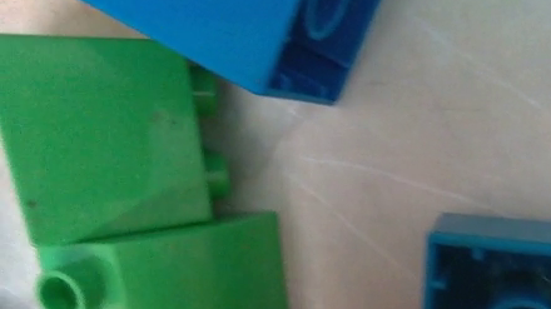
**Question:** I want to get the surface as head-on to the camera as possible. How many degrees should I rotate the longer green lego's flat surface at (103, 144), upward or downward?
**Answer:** turn it down by 1°

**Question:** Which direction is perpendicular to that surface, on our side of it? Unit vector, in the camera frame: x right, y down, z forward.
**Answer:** [0.35, -0.01, -0.94]

